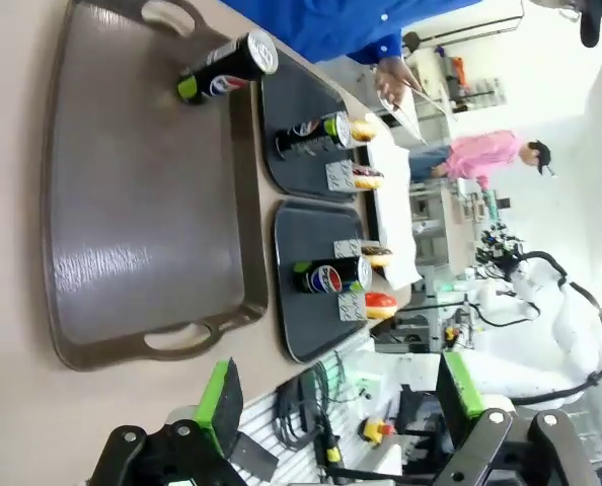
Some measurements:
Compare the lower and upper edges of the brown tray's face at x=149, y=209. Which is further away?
upper
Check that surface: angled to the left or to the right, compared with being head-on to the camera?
right
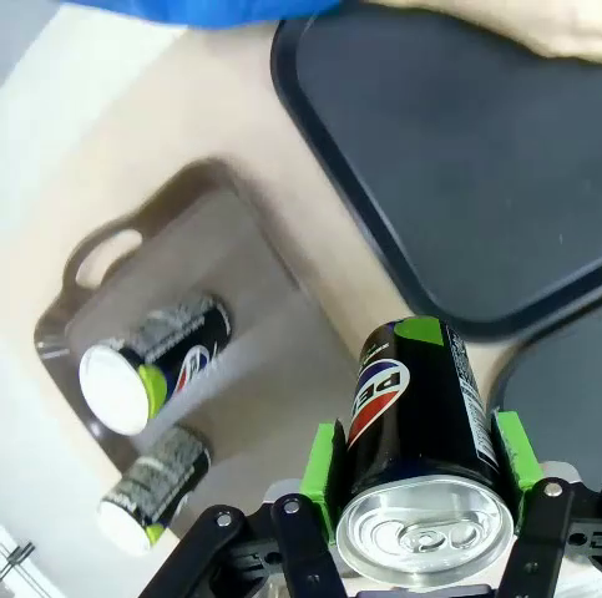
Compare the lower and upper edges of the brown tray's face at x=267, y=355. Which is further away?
lower
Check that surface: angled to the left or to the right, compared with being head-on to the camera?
left
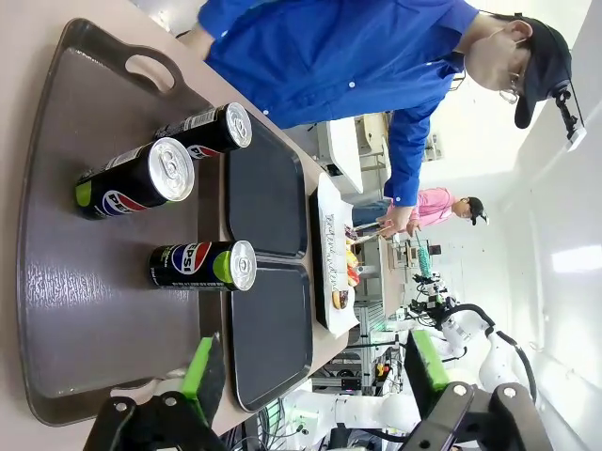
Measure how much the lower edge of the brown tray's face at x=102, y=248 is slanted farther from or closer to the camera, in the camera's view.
closer by 6 degrees
